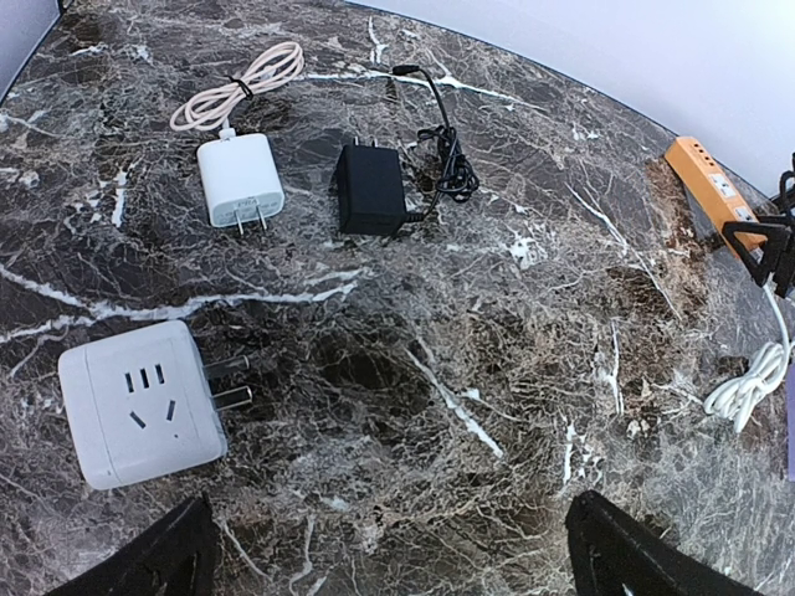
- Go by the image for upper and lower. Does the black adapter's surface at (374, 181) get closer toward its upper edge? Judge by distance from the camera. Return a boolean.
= False
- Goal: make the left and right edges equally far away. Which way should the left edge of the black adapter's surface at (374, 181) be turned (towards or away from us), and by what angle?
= Turn it 19° away from us.
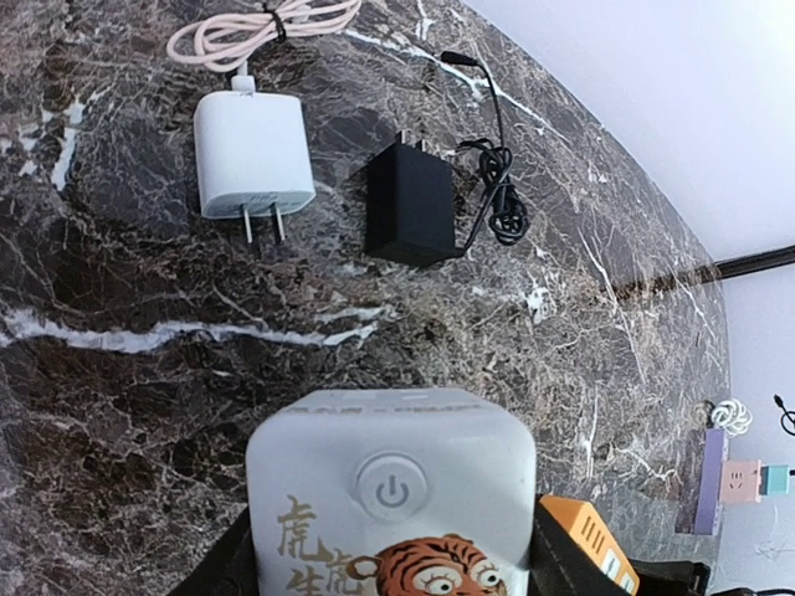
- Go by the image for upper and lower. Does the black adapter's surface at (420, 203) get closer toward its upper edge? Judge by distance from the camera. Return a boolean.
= False
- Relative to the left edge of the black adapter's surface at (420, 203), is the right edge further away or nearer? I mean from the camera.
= Further away.
